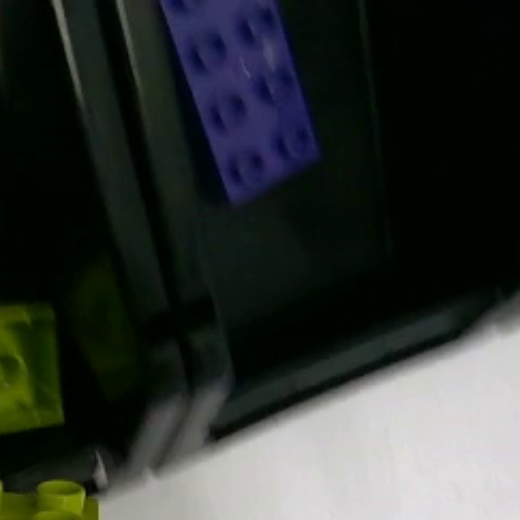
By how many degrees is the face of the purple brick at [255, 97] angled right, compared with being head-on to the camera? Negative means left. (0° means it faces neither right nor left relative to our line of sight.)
30
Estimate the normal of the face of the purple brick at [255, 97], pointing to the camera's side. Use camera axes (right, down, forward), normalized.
[0.51, 0.10, -0.86]
